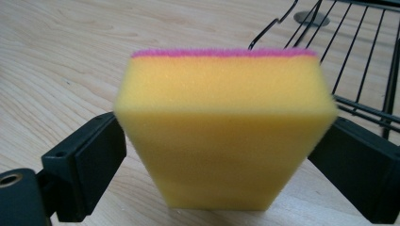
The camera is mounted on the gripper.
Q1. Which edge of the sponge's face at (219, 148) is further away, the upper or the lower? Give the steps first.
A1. Normal (right, down, forward): [-0.05, 0.77, -0.64]
Result: Lower.

